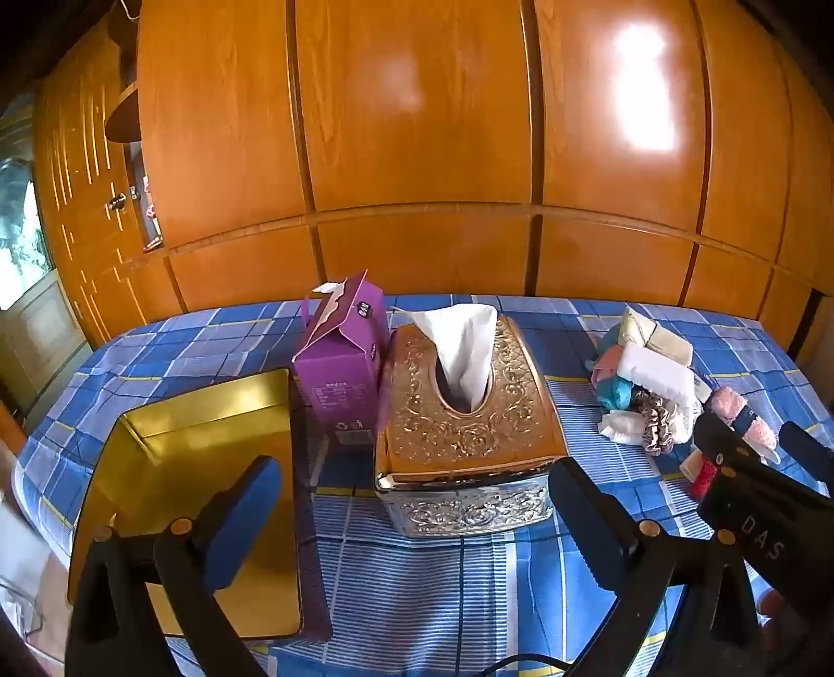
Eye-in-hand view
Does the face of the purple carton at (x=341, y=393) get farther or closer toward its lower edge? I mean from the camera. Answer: Farther
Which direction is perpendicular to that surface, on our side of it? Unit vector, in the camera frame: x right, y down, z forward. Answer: [0.03, 0.56, -0.83]
